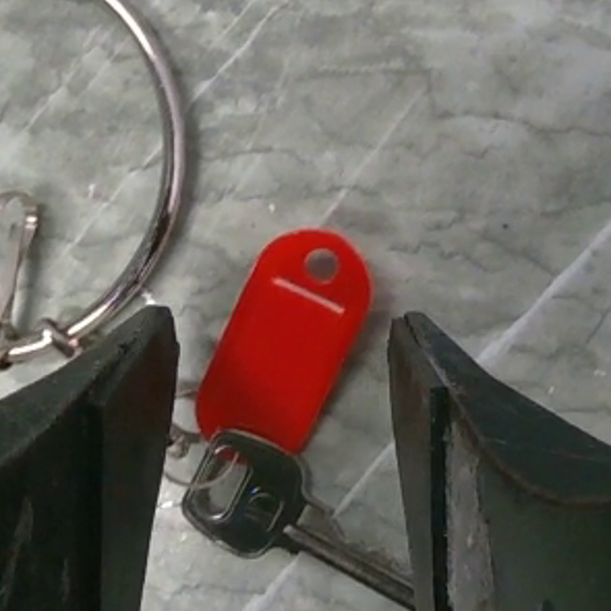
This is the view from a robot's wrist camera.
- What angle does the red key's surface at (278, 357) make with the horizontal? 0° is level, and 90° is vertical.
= 5°
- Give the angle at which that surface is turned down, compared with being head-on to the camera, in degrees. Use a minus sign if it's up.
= 14
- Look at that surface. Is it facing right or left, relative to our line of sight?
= Left
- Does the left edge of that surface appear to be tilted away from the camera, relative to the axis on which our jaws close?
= Yes
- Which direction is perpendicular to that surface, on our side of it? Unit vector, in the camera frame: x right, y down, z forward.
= (-0.21, 0.17, -0.96)
